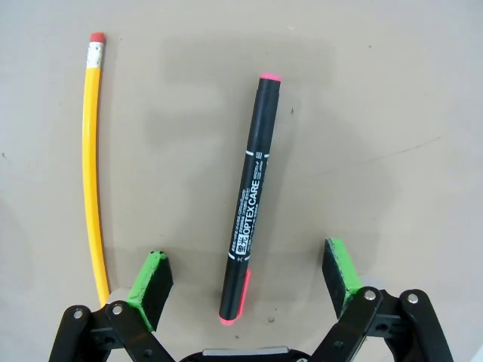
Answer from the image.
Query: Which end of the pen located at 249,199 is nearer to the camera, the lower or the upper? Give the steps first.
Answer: Ends: upper 270,74; lower 227,325
Axis, lower to upper (right, down, forward): [0.15, -0.95, -0.28]
Result: The upper end
